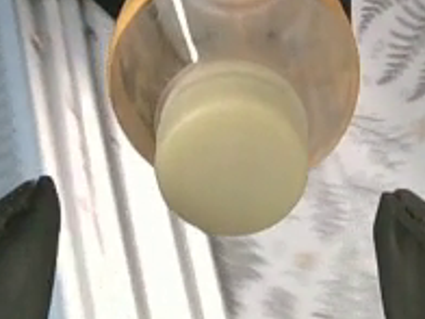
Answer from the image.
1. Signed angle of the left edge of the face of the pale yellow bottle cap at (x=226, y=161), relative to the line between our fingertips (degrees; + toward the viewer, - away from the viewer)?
-1
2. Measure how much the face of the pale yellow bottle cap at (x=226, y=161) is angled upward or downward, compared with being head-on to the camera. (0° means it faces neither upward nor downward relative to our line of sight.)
down by 19 deg
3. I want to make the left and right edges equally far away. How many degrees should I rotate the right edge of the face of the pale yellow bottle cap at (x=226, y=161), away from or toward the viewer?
turn it away from the viewer by 1 deg
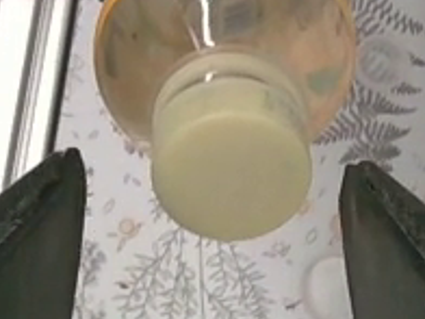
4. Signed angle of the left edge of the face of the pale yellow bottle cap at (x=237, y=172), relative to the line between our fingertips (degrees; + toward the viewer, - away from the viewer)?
2
